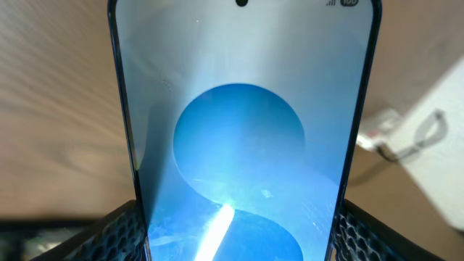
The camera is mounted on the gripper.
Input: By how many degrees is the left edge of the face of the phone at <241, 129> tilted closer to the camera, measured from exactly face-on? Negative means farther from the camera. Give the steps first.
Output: Normal (right, down, forward): x=-0.04, y=0.33, z=-0.94
Result: 0
